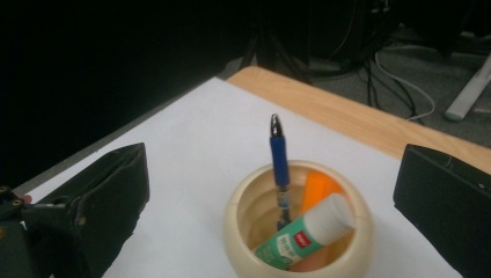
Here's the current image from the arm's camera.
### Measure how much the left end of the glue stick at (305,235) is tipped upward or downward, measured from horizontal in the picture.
31 degrees down

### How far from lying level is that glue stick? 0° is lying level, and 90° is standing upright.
39 degrees

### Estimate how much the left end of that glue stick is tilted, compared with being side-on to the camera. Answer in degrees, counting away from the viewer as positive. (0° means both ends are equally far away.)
29

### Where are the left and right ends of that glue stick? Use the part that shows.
(259,262) and (350,207)

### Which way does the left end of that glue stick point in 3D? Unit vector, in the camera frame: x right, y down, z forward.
[-0.65, 0.62, 0.43]

